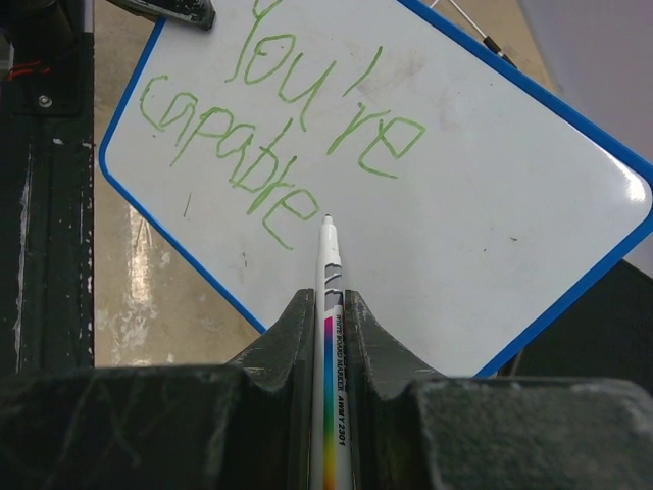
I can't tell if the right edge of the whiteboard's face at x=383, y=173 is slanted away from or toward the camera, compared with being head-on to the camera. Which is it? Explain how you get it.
Normal (right, down, forward): (-0.34, 0.12, -0.93)
Result: toward the camera

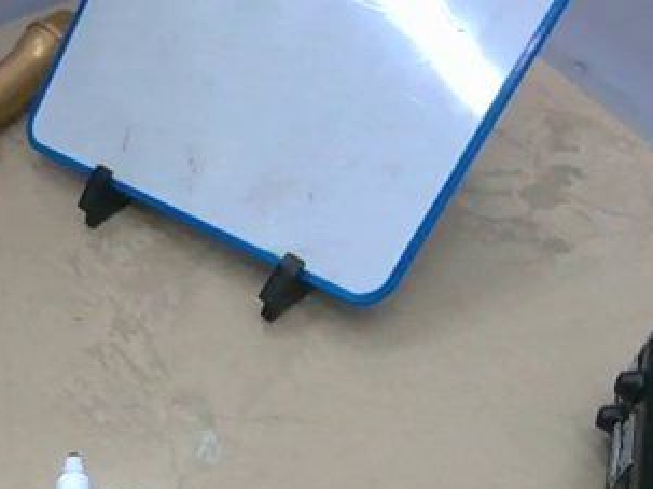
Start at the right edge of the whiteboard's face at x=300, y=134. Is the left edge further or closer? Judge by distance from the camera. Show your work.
Normal (right, down, forward): (-0.30, -0.31, -0.90)
Result: further

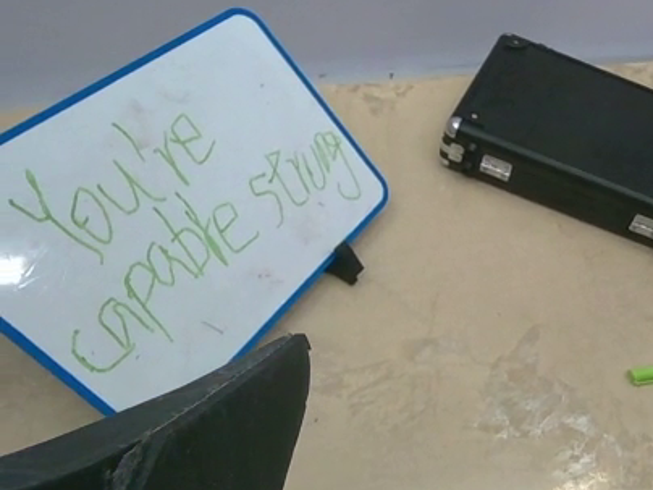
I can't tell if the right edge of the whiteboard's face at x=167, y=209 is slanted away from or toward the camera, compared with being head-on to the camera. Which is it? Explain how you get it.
Normal (right, down, forward): (0.50, -0.17, -0.85)
Result: away from the camera

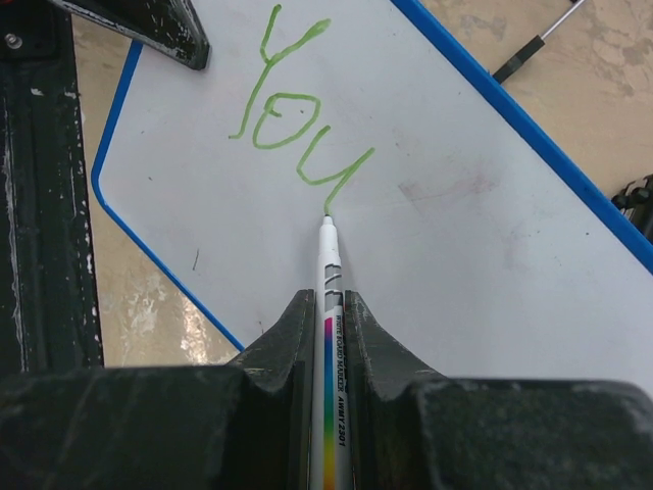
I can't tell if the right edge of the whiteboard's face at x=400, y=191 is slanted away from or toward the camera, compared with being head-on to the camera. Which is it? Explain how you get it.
Normal (right, down, forward): (-0.44, 0.39, -0.81)
Result: toward the camera

